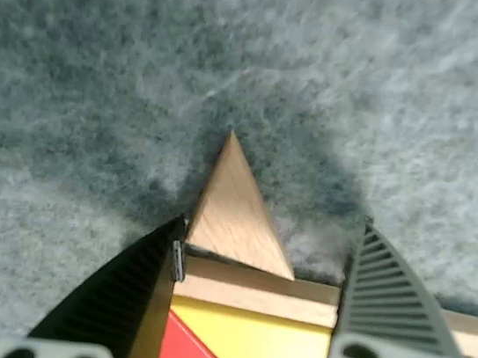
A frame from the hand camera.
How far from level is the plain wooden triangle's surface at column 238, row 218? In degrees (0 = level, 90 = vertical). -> 1 degree
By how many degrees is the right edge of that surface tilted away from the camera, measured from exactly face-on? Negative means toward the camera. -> 5
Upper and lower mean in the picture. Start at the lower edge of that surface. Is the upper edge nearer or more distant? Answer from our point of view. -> nearer
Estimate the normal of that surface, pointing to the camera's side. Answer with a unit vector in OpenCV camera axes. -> x=0.08, y=0.43, z=-0.90
